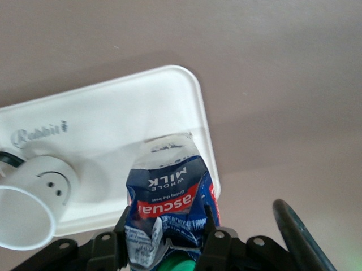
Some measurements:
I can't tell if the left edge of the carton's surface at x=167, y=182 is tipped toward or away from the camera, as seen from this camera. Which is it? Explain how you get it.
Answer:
Normal (right, down, forward): (-0.16, -0.92, -0.37)
Result: Away.
